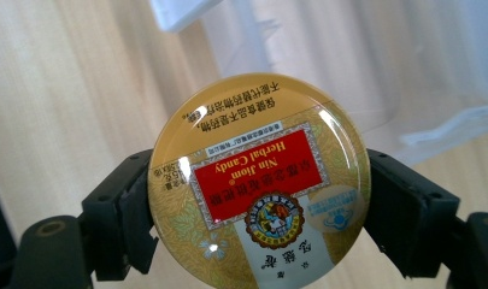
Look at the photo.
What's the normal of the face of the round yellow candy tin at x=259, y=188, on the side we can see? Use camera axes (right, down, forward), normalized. (0.07, 0.05, -1.00)
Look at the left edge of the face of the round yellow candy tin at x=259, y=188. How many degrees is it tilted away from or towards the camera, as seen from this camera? 8° towards the camera
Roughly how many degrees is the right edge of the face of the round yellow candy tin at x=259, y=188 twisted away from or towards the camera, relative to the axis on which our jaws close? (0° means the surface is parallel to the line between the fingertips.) 1° away from the camera
